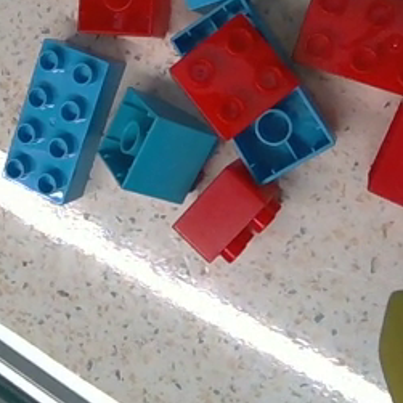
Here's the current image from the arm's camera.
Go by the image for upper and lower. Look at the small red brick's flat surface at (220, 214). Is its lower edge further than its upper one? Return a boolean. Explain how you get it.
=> Normal (right, down, forward): [-0.25, 0.19, -0.95]
Result: True
